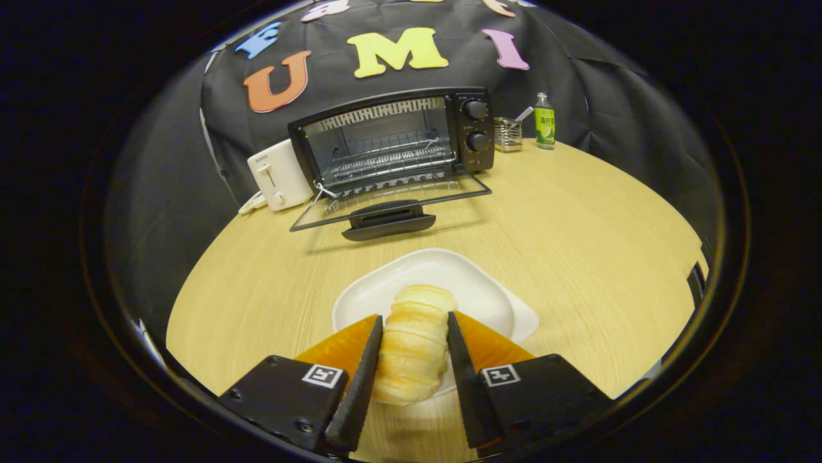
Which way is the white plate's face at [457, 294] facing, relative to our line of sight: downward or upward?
Up
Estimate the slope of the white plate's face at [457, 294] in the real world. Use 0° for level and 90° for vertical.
1 deg
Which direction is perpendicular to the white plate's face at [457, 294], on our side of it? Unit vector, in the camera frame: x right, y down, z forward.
x=-0.19, y=-0.77, z=-0.61
